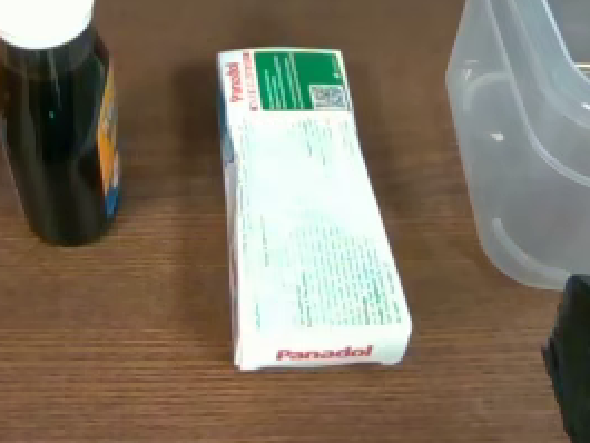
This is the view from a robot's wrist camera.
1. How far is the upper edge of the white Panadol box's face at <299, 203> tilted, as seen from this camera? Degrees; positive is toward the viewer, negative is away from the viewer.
-33
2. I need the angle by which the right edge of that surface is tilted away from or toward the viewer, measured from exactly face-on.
7° away
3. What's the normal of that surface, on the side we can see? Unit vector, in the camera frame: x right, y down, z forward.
(0.10, -0.52, -0.85)
